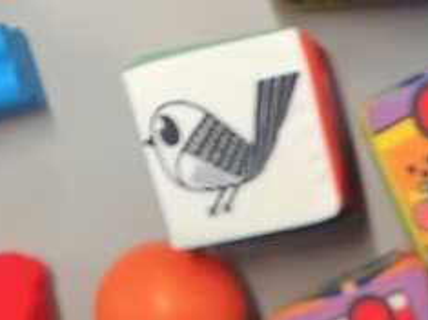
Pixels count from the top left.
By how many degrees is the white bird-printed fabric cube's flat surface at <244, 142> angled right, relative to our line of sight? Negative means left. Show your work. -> Normal (right, down, forward): x=-0.17, y=0.01, z=-0.99
Result: -8
